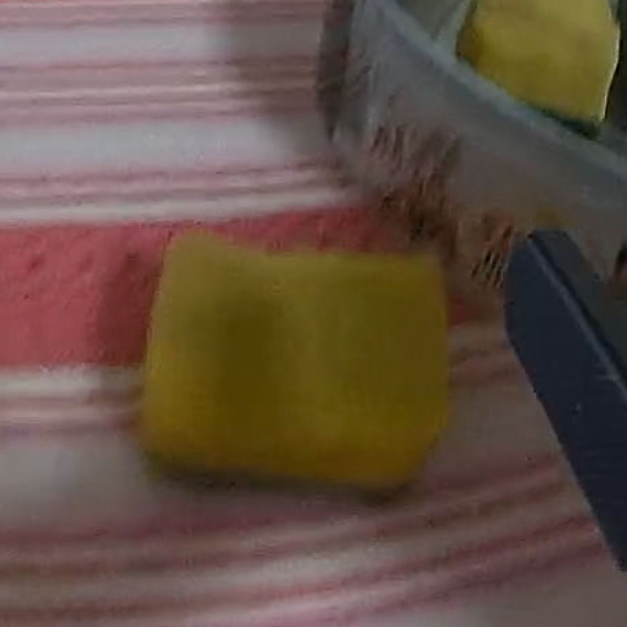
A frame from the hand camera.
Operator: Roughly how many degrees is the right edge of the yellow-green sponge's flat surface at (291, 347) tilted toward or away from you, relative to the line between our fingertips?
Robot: Away from me by 3°.
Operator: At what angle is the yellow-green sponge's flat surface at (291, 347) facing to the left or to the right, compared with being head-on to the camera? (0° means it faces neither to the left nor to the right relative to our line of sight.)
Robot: To the right by 9°.
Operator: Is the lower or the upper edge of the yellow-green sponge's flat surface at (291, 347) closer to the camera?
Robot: The lower edge.
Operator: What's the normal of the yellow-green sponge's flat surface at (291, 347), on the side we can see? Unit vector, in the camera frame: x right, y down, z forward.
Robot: [0.15, -0.54, -0.83]
